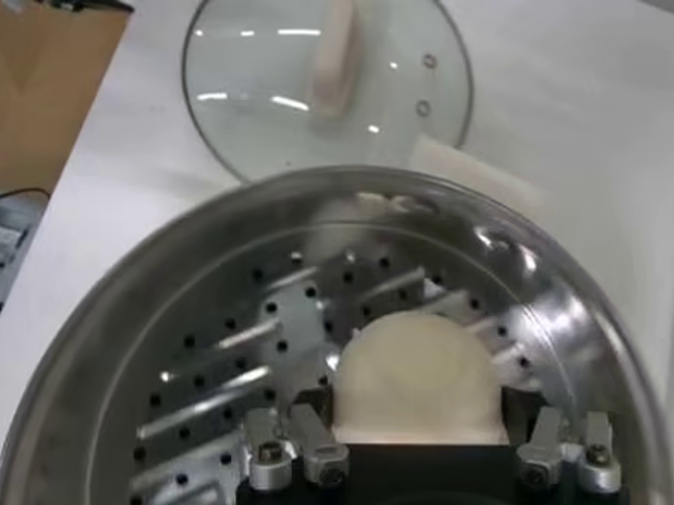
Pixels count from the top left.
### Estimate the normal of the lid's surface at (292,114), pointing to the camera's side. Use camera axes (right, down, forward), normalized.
[0.06, -0.27, -0.96]

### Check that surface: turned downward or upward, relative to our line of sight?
upward

